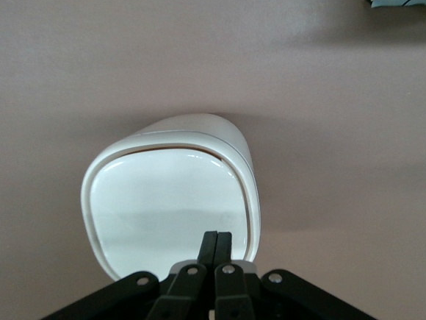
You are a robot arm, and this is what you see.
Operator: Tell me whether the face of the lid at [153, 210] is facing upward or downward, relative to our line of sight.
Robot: Down.
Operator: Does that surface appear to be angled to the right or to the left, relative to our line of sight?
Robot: Left.
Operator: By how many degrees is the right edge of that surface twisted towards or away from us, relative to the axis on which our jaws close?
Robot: Towards by 1 degree.
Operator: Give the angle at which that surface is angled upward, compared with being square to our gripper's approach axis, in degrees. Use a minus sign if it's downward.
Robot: -8
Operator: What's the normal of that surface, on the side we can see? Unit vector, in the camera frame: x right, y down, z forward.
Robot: x=-0.10, y=0.32, z=-0.94
